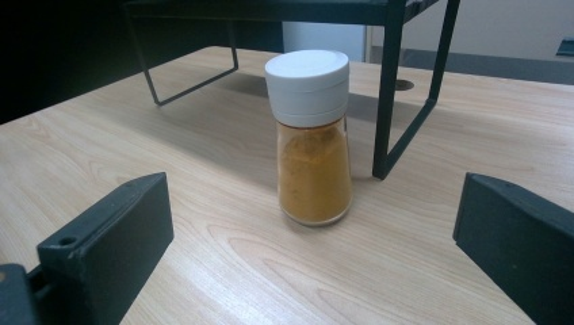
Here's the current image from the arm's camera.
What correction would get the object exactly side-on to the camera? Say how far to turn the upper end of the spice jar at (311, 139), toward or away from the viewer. turn it 35 degrees away from the viewer
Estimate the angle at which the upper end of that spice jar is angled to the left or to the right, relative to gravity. 2 degrees to the left
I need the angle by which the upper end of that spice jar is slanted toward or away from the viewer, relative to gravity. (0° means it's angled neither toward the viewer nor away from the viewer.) 0 degrees
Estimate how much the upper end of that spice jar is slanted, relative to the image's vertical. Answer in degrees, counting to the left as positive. 5
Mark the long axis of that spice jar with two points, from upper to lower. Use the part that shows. (303, 50) and (319, 225)
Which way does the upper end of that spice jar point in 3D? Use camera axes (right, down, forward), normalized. x=-0.12, y=-0.80, z=-0.59
